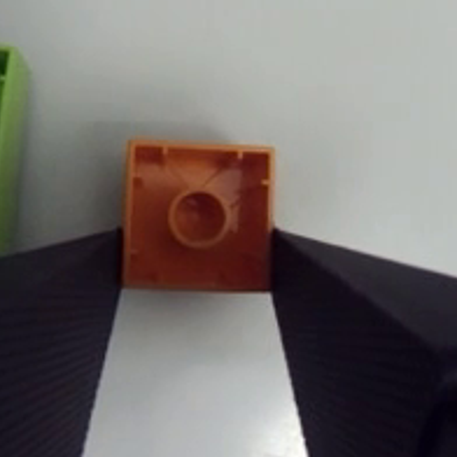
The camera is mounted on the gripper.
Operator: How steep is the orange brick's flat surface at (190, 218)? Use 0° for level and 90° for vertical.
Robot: 6 degrees
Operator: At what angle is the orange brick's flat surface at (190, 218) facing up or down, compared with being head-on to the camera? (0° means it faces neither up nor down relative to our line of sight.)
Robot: up by 6 degrees
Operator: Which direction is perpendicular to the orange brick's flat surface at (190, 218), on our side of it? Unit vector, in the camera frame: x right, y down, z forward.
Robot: x=0.09, y=-0.08, z=-0.99
